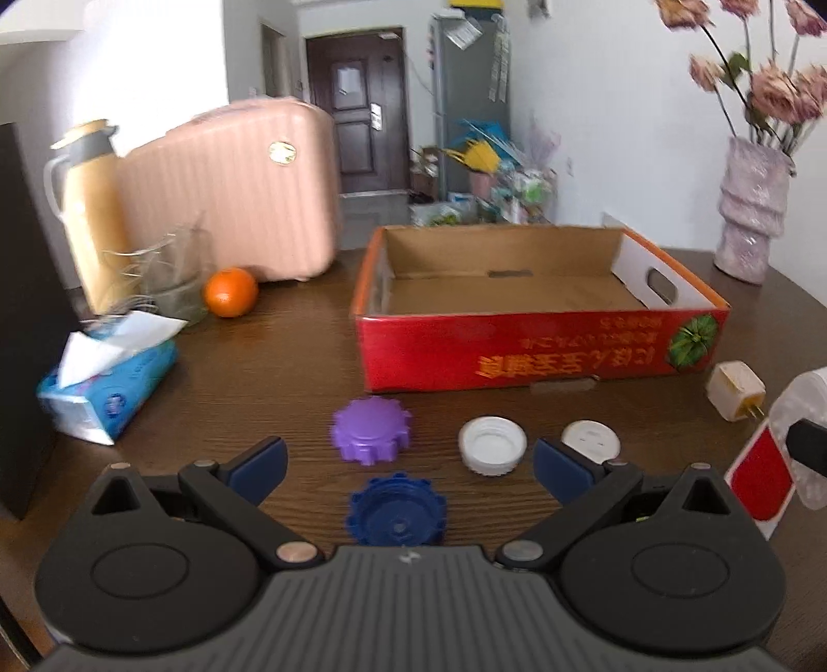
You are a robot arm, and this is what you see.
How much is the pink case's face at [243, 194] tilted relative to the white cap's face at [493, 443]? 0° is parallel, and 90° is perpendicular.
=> 87 degrees
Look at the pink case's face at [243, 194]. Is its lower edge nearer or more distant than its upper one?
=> more distant
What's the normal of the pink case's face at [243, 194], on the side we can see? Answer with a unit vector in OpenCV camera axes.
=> x=0.08, y=0.55, z=-0.83
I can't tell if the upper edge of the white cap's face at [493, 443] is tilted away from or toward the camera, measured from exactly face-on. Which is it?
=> away
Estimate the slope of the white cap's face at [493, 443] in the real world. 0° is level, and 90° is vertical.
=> 4 degrees
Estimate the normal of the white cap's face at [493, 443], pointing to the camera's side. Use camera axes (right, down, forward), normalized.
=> x=-0.06, y=-0.80, z=-0.59
